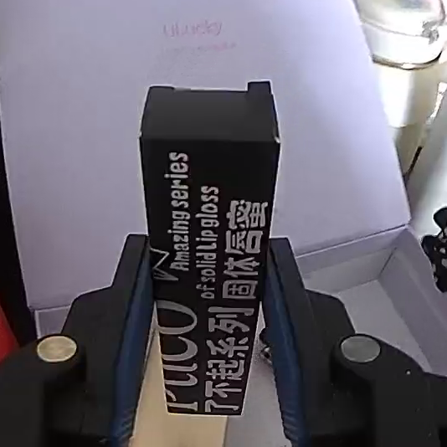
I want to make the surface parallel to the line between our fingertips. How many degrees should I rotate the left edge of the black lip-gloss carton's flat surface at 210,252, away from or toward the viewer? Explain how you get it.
Normal (right, down, forward): x=-0.02, y=0.69, z=-0.72
Line between the fingertips: x=1.00, y=0.00, z=0.06
Result: turn it 4 deg toward the viewer
